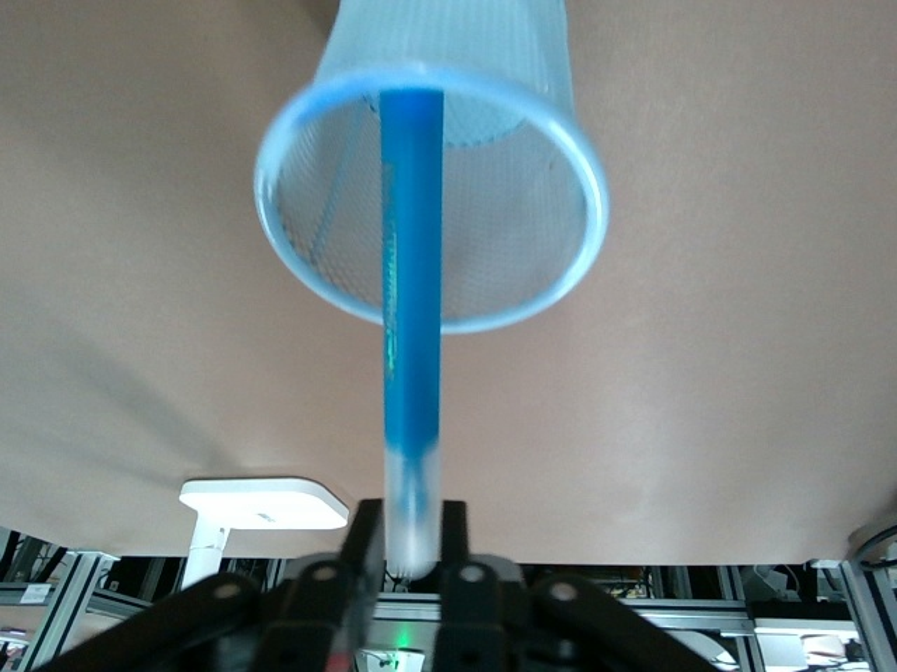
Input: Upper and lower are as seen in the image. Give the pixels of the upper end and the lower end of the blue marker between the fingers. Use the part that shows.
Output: column 410, row 89 and column 412, row 577
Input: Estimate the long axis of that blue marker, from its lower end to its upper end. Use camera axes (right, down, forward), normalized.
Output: (0.02, -0.95, -0.31)
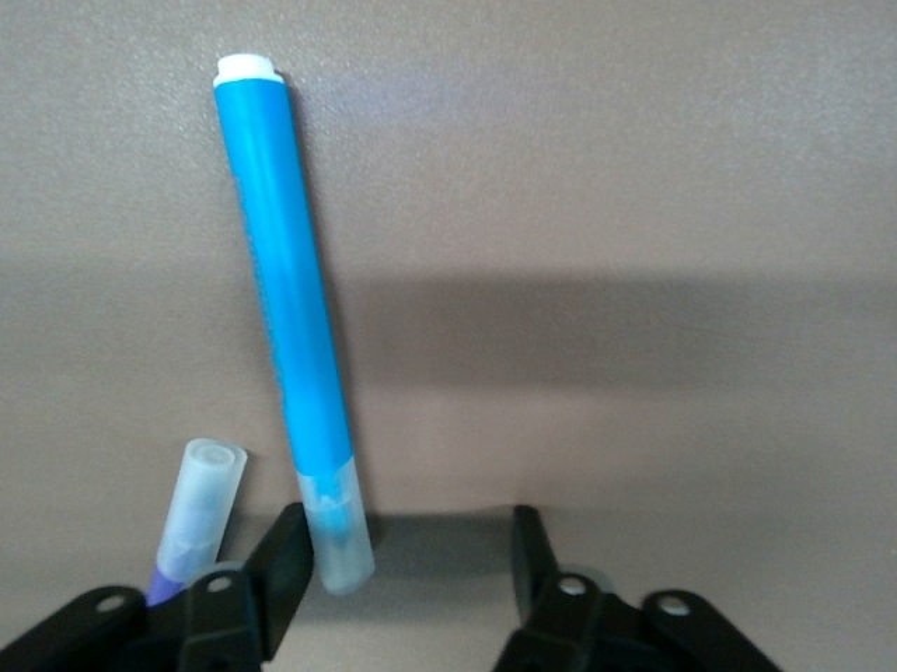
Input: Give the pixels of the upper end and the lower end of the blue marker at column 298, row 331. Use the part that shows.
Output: column 243, row 54 and column 351, row 591
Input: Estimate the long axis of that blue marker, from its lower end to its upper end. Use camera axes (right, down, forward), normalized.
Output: (-0.14, -0.97, -0.20)
